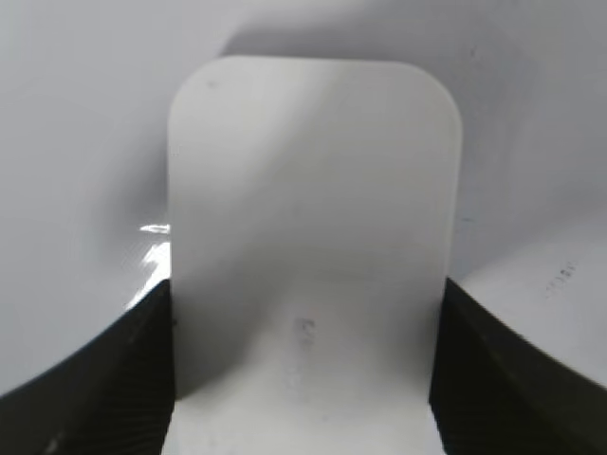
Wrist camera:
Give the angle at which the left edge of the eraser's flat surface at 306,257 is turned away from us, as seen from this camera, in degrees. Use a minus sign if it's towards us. -1
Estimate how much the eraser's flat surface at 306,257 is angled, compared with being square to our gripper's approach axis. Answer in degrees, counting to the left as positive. 1
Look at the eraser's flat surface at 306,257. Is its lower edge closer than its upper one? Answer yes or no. no
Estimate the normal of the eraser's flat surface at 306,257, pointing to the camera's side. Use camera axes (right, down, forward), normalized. (0.00, 0.22, -0.97)
